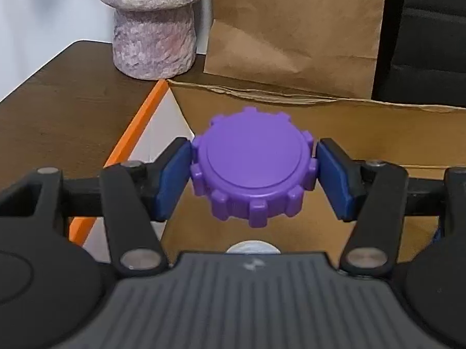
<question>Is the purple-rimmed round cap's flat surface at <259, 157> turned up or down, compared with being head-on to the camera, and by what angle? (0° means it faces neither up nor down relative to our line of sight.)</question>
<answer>35° up</answer>
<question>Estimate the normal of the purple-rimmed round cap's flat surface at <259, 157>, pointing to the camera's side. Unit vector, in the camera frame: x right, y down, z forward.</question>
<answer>[-0.03, -0.54, -0.84]</answer>
